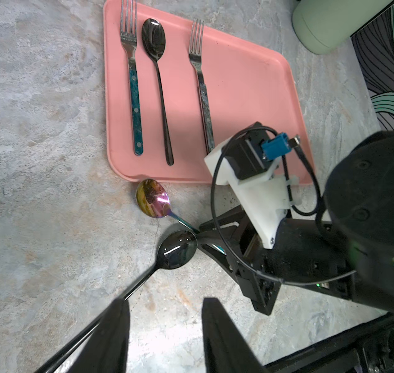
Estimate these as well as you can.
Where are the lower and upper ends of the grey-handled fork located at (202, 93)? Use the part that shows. (212, 153) and (190, 21)
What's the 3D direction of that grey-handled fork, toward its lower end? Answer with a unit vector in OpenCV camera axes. x=0.14, y=0.96, z=-0.23
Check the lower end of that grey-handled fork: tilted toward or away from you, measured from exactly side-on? Toward.
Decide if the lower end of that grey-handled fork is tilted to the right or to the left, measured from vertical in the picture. Right.
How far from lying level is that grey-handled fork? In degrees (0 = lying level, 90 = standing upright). 1 deg.
